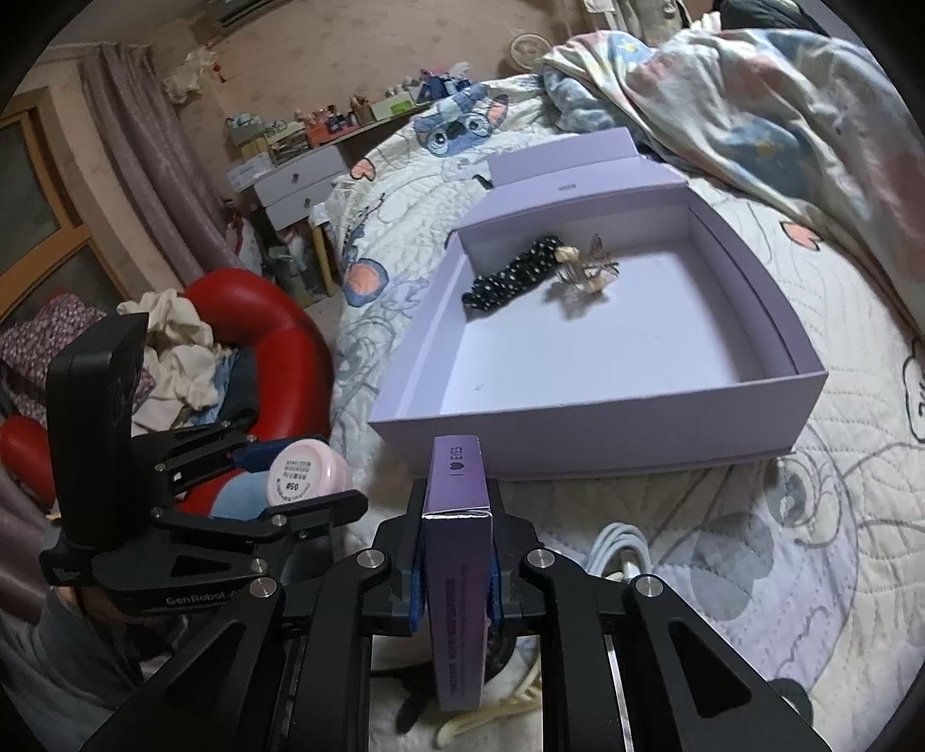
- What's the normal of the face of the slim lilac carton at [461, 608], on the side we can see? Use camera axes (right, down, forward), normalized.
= [0.02, 0.20, -0.98]
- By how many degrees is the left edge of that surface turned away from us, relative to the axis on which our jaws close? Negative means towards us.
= 0
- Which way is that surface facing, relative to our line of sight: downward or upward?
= Down
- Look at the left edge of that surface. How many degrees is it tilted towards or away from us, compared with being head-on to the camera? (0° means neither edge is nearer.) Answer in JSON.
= {"direction": "towards", "degrees": 2}
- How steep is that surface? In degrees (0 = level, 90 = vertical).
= 55 deg
